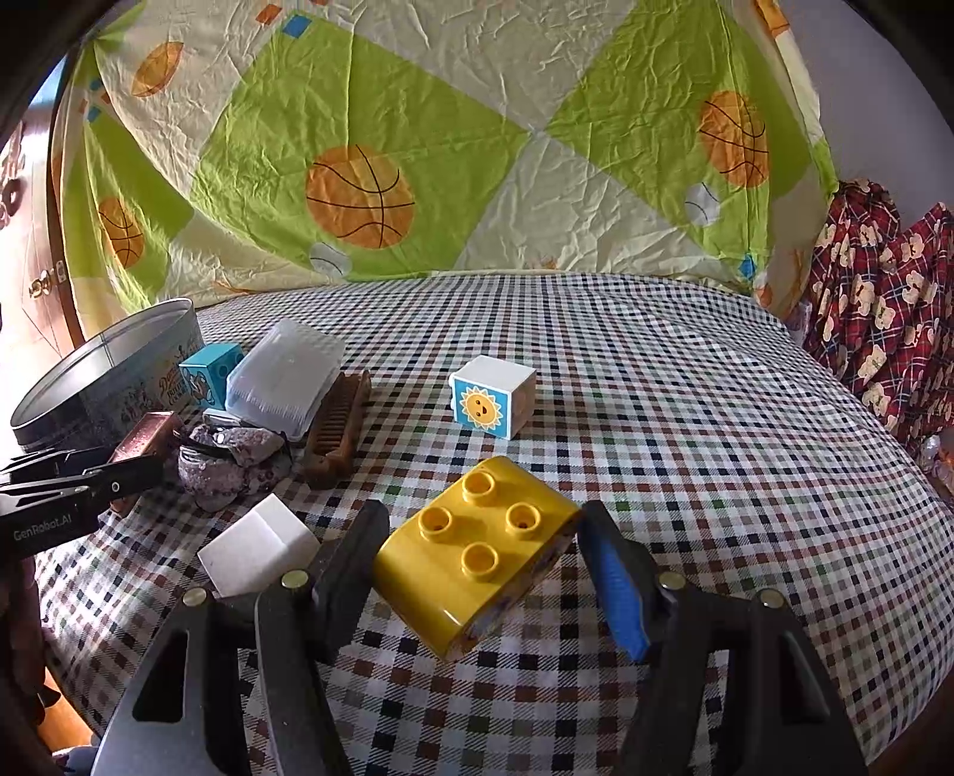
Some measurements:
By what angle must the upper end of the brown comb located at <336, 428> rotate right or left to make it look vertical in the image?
turn it left by 19°
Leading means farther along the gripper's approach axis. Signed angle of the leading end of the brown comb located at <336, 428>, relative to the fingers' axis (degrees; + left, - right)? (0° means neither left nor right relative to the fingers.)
6
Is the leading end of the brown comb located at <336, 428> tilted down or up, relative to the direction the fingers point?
up
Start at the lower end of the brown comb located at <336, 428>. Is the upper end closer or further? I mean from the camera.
further
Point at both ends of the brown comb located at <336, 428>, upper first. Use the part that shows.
<358, 367> and <317, 489>
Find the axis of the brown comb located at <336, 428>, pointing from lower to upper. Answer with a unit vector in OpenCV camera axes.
(-0.10, -0.51, 0.85)
